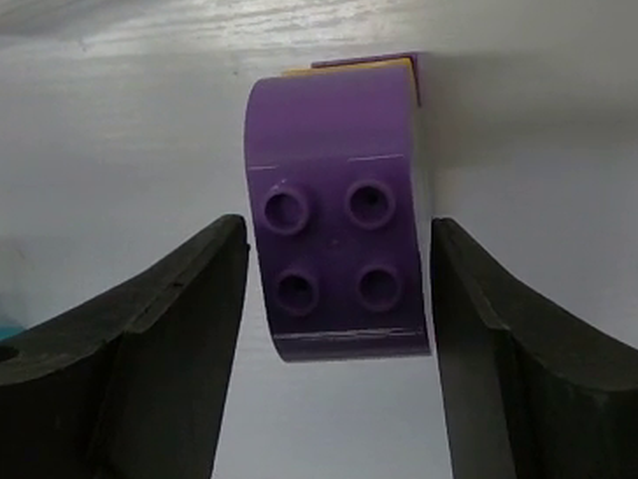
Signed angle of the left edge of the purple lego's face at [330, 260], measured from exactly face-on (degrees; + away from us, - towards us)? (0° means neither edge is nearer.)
7
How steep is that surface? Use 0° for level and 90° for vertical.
4°
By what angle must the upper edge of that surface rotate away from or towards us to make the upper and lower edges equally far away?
turn it 21° away from us
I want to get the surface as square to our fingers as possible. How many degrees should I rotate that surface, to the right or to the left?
turn it 4° right
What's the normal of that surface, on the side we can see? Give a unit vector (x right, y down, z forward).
x=-0.13, y=0.33, z=-0.94
